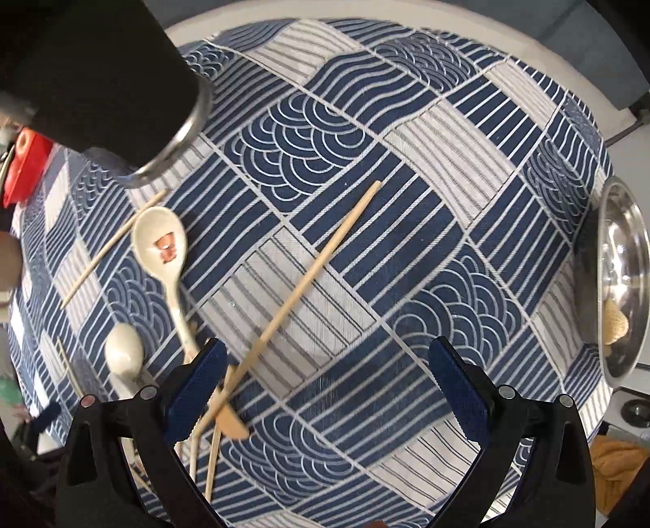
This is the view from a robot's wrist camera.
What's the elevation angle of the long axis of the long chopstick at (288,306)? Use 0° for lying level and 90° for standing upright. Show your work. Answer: Ends: upper (379,181); lower (200,430)
Axis, lower to upper (right, down, forward): x=0.59, y=-0.81, z=0.03
Up: x=-0.07, y=-0.09, z=-0.99
Result: 0 deg
